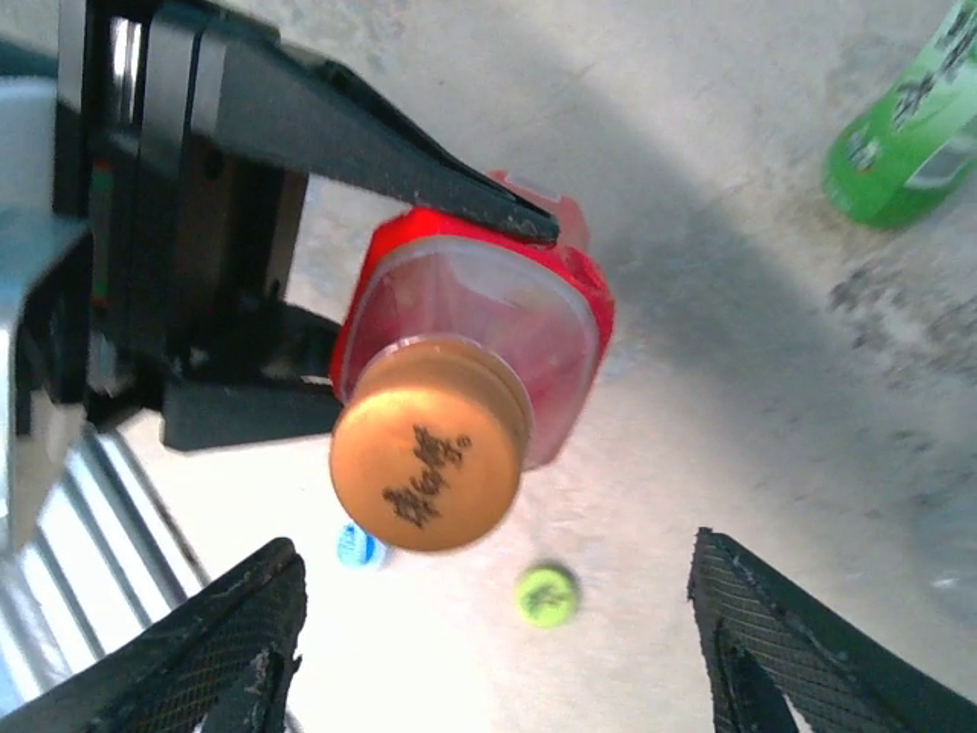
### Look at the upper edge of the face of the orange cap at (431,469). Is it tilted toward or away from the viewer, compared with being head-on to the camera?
toward

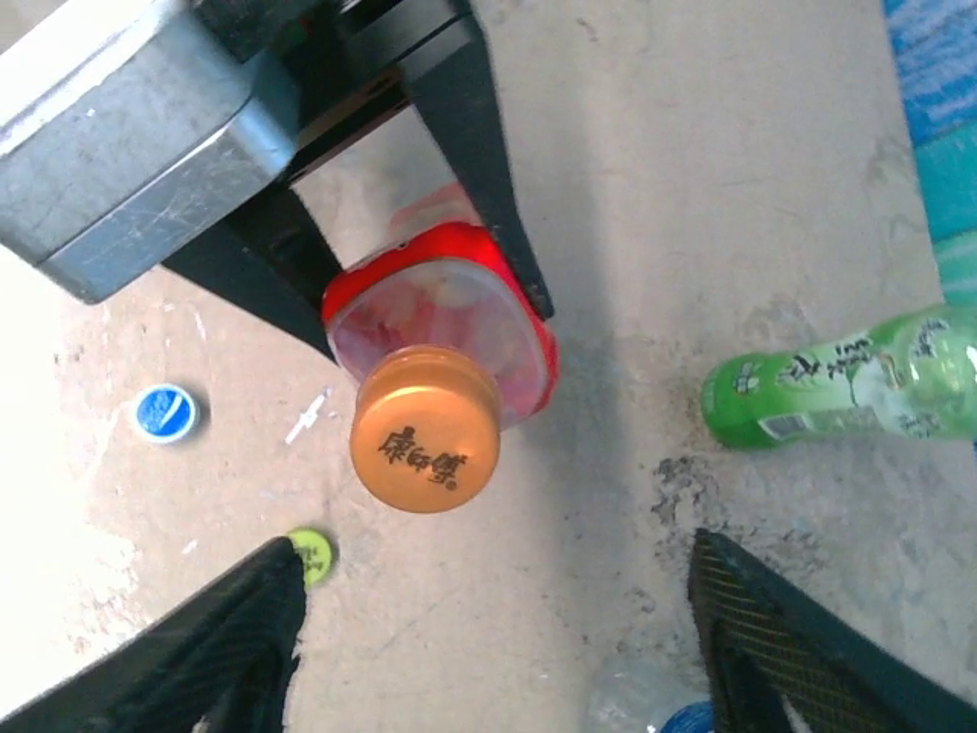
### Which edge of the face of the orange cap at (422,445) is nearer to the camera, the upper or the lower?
upper

